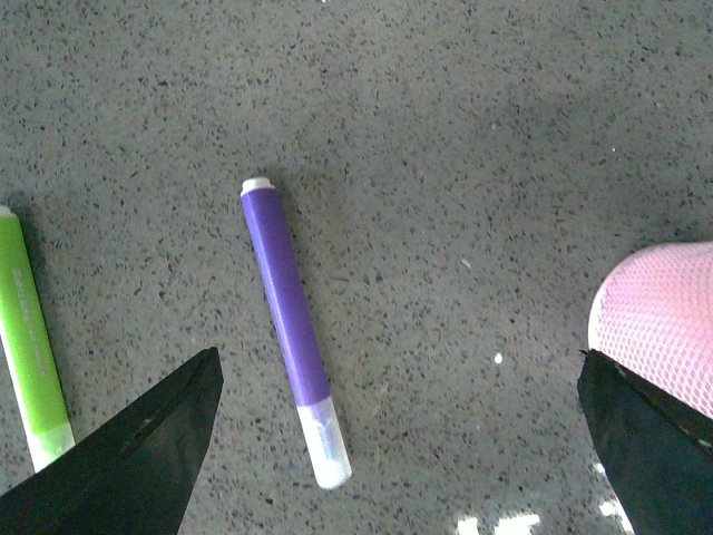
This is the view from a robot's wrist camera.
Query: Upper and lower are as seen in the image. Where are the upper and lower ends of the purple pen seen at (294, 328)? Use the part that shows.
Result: (255, 178) and (336, 487)
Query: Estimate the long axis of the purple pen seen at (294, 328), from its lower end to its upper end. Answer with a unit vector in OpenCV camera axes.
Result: x=-0.26, y=-0.96, z=0.05
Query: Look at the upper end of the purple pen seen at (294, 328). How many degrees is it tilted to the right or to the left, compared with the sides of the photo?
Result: 15 deg left.
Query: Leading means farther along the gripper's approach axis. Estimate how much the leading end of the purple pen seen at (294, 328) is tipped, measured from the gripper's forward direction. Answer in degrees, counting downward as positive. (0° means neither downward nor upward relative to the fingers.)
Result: -58
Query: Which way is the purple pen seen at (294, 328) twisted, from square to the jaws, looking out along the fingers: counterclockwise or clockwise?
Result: CCW.
